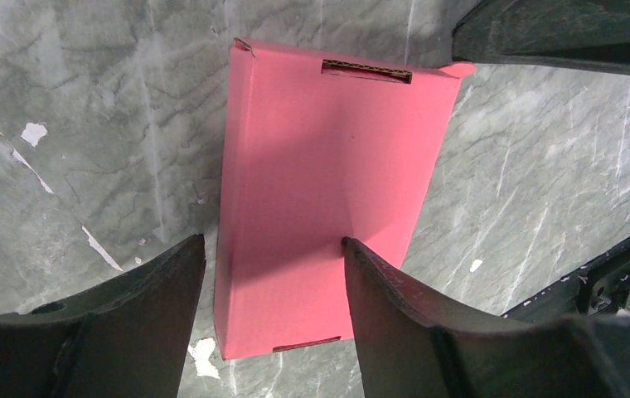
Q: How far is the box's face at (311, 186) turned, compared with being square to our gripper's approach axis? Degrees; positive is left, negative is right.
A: -21
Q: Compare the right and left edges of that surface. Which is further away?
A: the right edge
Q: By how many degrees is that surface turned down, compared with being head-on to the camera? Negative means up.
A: 26
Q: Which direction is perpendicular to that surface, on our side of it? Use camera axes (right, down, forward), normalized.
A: x=0.39, y=0.43, z=-0.81
